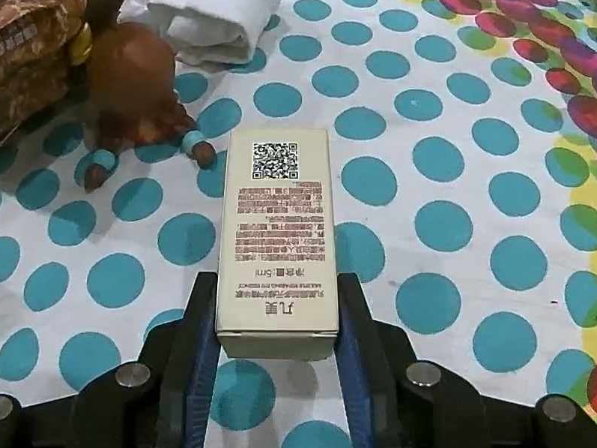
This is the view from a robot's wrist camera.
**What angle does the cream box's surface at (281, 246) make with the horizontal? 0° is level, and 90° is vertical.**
4°

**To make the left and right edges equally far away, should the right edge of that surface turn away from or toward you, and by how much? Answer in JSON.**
{"turn": "away", "degrees": 1}

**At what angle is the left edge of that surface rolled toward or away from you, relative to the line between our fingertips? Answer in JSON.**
{"direction": "away", "degrees": 2}

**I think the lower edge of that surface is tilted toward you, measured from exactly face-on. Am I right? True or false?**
True

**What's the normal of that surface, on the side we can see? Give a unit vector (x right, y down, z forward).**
(0.01, -0.48, -0.88)

